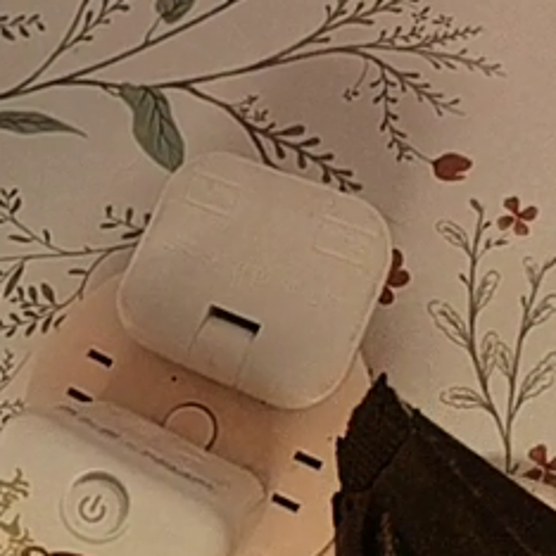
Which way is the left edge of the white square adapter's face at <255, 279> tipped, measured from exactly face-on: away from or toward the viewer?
away
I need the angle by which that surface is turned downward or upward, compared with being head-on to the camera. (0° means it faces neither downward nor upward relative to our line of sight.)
up by 7 deg
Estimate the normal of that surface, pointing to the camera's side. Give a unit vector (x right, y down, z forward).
(-0.14, -0.13, -0.98)
